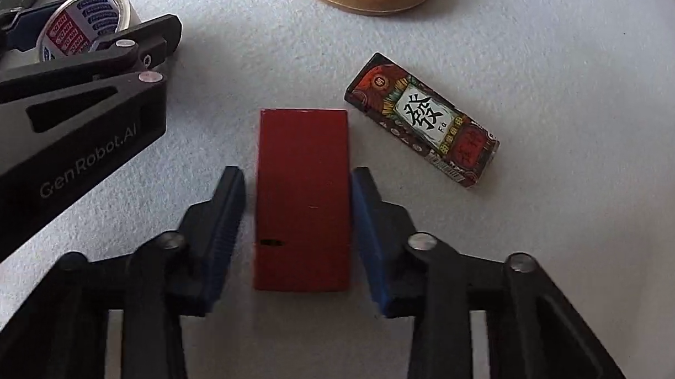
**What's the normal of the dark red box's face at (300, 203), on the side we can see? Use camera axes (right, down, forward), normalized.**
[0.11, -0.15, -0.98]

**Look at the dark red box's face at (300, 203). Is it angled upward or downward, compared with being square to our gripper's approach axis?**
up

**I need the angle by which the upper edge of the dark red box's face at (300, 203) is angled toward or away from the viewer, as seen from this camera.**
away by 6 deg

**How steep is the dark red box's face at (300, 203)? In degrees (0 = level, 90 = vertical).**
1 deg

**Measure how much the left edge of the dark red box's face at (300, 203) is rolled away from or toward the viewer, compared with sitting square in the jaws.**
away by 1 deg

